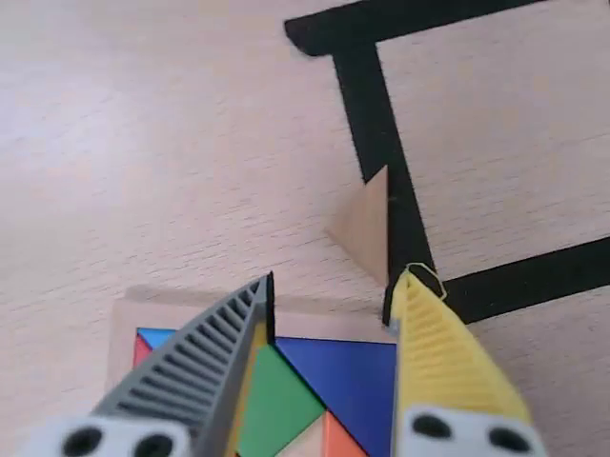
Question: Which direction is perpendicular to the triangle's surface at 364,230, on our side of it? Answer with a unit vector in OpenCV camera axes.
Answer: (0.02, -0.03, -1.00)

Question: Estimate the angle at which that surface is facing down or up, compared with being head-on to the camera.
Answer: Up by 1 degree

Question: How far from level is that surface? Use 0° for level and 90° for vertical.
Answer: 1 degree

